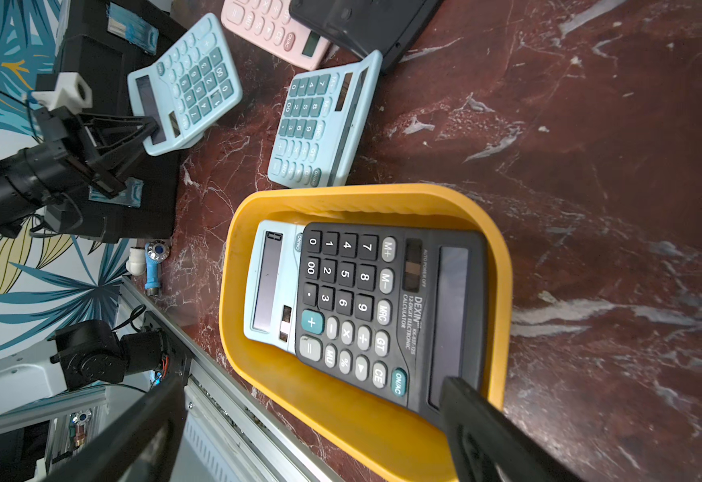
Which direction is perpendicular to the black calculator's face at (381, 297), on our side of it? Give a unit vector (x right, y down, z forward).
(-0.44, -0.04, -0.89)
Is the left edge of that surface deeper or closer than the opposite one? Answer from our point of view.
deeper
